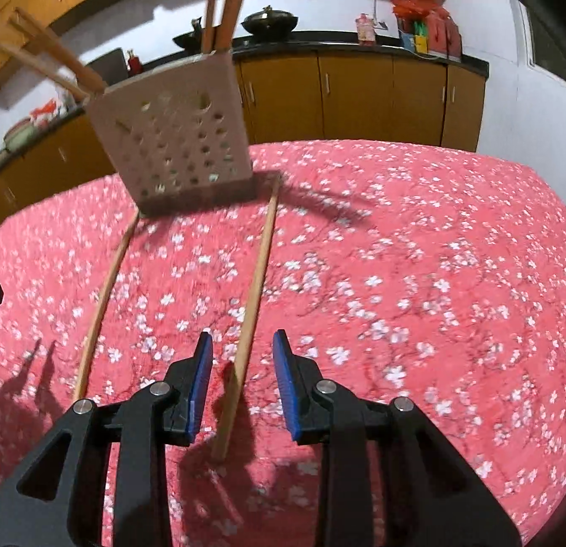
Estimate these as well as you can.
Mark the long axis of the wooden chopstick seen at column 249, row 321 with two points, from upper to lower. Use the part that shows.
column 278, row 179 and column 217, row 462
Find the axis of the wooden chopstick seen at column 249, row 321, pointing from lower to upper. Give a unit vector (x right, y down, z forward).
x=0.10, y=-0.78, z=0.62
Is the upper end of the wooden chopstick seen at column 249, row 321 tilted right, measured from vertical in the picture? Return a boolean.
true
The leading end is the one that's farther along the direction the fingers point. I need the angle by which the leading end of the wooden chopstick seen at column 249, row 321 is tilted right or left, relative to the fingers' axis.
right by 14 degrees
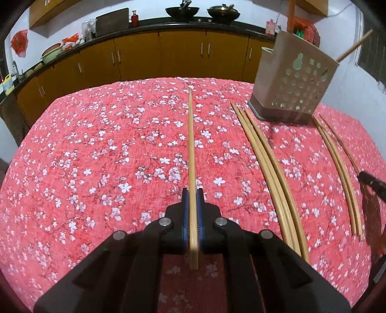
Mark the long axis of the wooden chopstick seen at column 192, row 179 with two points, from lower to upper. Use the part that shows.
column 194, row 269 and column 189, row 87
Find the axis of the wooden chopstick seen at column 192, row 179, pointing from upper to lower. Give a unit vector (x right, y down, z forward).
x=0.03, y=0.70, z=-0.71
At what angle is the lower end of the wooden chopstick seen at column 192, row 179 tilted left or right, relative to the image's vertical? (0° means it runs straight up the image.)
right by 2 degrees
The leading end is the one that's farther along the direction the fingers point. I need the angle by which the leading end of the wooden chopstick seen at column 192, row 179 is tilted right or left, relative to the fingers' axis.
left by 1 degree
